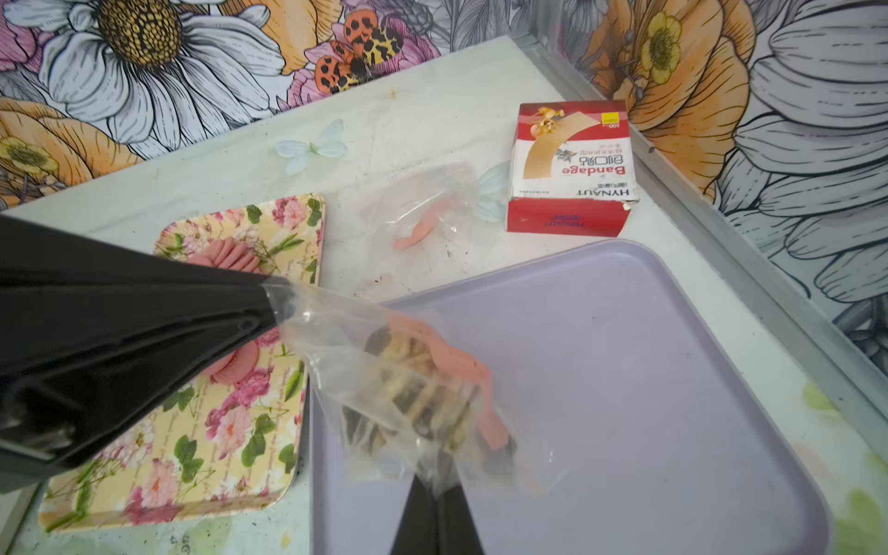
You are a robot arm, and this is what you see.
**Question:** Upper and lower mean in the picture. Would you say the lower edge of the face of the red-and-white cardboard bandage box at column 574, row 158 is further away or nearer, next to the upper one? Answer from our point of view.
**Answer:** nearer

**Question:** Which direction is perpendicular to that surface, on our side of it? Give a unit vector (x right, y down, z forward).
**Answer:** [-0.14, -0.53, -0.84]

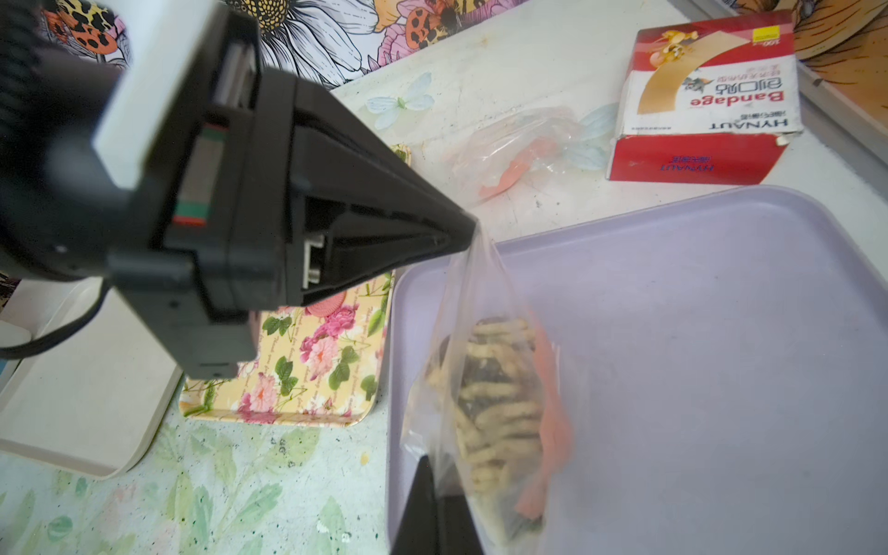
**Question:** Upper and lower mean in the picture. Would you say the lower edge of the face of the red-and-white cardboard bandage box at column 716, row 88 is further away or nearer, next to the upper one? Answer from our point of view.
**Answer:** nearer

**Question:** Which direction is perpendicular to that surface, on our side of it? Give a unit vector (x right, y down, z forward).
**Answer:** [-0.28, -0.49, -0.82]

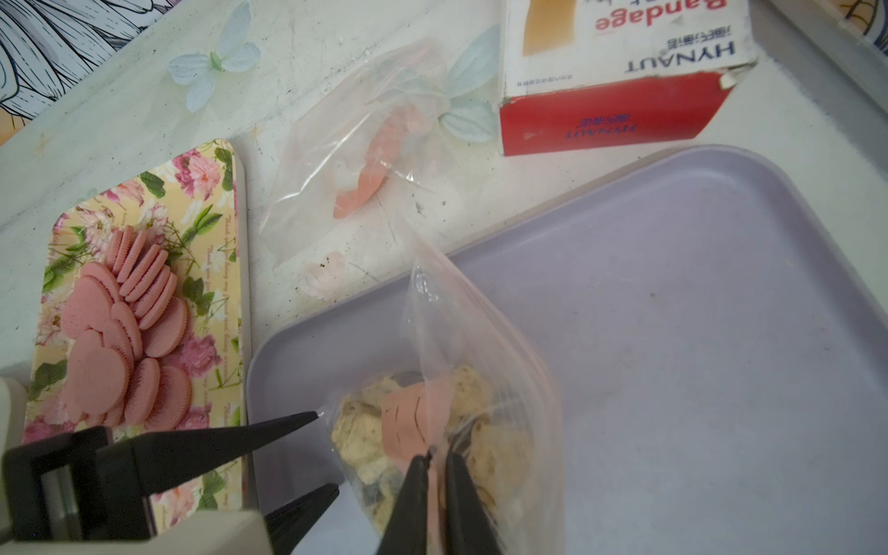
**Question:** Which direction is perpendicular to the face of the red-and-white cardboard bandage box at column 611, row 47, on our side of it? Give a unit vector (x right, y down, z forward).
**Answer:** [-0.26, -0.23, -0.94]

